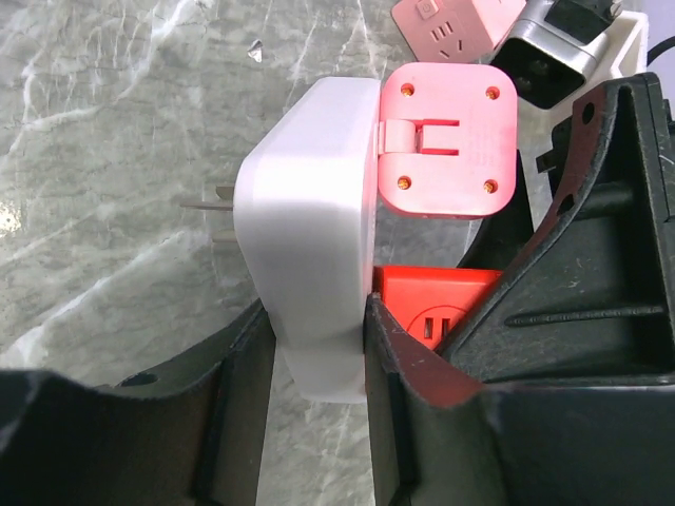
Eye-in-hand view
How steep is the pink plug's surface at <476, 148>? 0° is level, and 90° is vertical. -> 43°.
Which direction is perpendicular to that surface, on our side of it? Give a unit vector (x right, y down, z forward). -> (-0.13, -0.02, -0.99)
